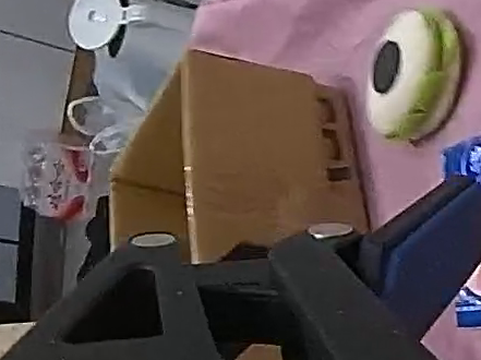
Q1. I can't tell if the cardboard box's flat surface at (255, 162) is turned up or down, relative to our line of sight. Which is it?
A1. up

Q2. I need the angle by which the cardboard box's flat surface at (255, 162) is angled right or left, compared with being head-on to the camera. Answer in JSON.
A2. {"direction": "right", "degrees": 21}

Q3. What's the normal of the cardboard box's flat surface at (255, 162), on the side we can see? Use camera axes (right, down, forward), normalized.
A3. x=0.31, y=-0.44, z=-0.84

